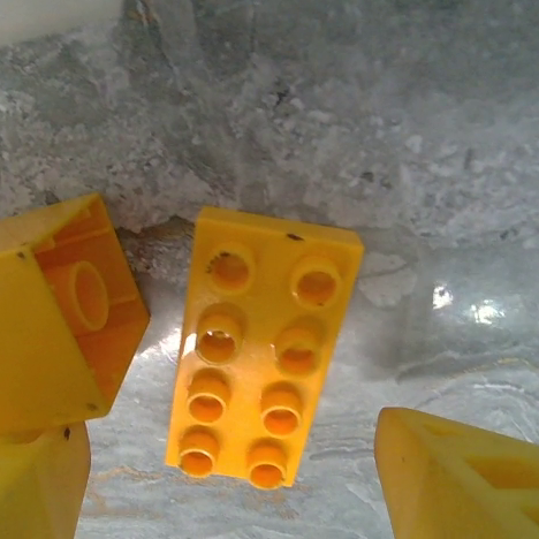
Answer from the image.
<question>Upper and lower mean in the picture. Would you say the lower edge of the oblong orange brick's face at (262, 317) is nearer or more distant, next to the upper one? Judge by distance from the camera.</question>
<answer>more distant</answer>
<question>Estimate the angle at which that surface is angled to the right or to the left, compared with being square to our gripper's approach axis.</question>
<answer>6 degrees left</answer>
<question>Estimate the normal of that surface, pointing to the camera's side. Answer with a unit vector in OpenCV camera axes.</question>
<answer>[-0.01, 0.39, -0.92]</answer>
